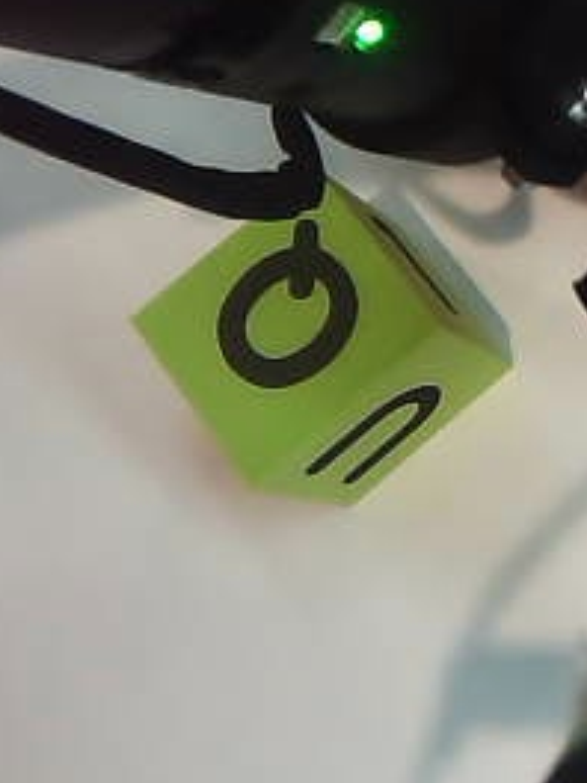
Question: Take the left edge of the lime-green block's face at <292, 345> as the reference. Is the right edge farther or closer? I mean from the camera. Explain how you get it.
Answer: Normal (right, down, forward): [-0.41, -0.16, -0.90]
Result: closer

